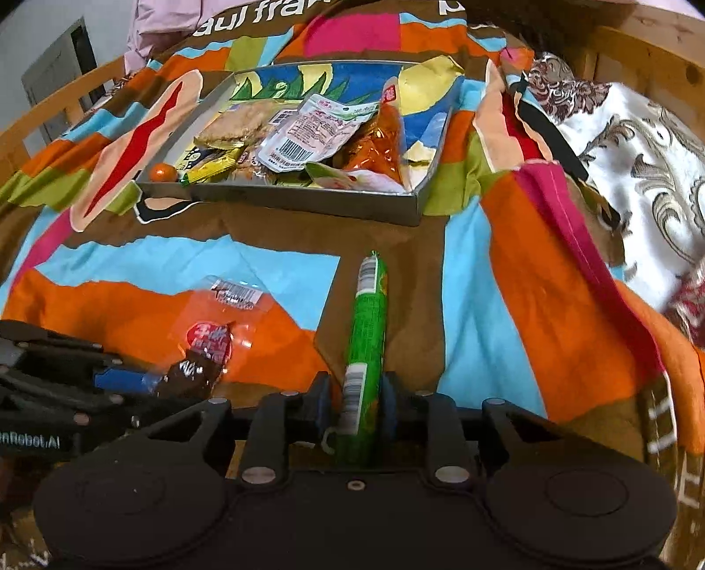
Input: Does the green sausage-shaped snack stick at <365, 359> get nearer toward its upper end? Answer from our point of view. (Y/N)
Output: N
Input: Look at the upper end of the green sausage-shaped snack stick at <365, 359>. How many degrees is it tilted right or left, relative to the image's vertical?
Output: 5 degrees right.
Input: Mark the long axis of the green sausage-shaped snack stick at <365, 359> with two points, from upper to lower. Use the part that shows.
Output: <374, 251> and <355, 466>
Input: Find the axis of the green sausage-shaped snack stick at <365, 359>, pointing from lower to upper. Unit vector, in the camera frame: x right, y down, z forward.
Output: x=0.10, y=-0.56, z=0.82
